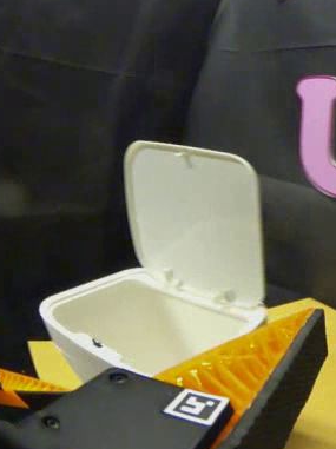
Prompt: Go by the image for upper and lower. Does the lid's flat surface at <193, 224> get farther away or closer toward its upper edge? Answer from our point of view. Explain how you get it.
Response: Normal (right, down, forward): x=-0.67, y=0.29, z=-0.69
Result: Closer.

